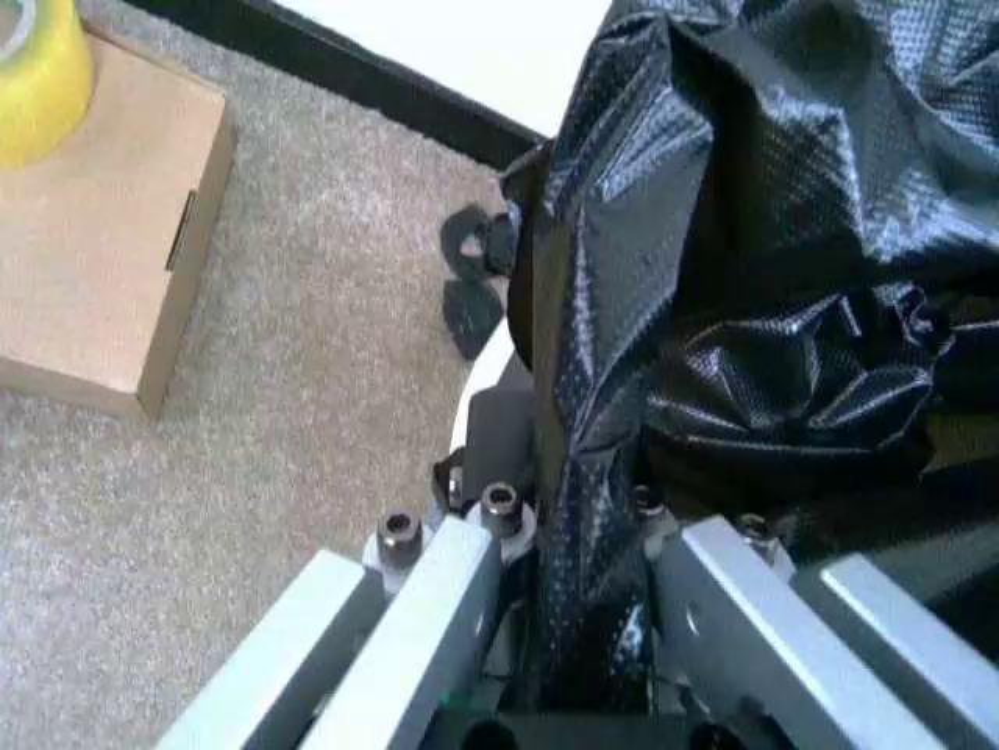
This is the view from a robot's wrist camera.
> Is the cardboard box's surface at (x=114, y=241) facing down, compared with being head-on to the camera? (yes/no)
no
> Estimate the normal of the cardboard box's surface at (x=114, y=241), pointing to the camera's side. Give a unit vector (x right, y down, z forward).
[0.38, -0.29, -0.87]
